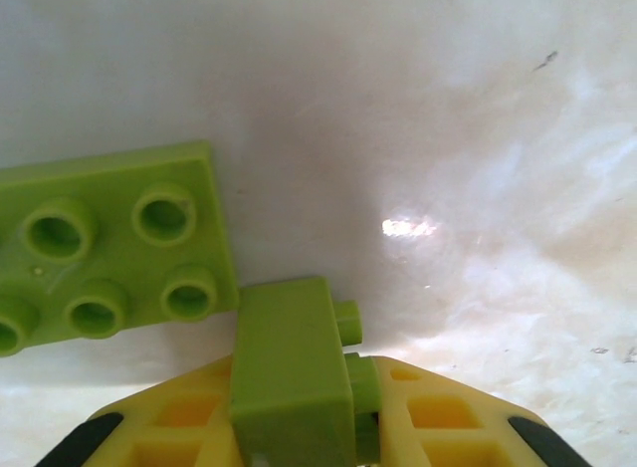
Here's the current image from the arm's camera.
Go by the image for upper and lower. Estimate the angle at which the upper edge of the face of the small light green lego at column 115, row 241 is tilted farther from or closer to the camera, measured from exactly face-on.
25 deg closer to the camera.
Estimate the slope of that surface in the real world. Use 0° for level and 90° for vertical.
6 deg.
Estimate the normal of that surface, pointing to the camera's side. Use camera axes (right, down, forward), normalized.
[0.17, 0.39, -0.90]
